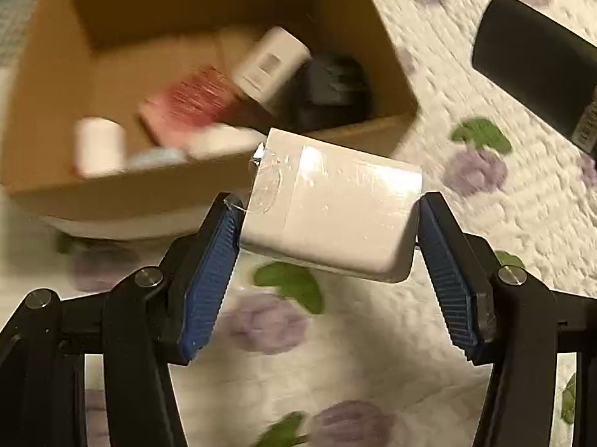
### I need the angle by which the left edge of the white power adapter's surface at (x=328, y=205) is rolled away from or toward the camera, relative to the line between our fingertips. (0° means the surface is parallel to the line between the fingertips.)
9 degrees toward the camera.

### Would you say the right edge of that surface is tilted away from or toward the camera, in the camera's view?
Away from the camera.

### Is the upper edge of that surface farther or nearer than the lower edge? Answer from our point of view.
Farther.

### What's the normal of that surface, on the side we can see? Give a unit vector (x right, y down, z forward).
(0.10, -0.21, -0.97)

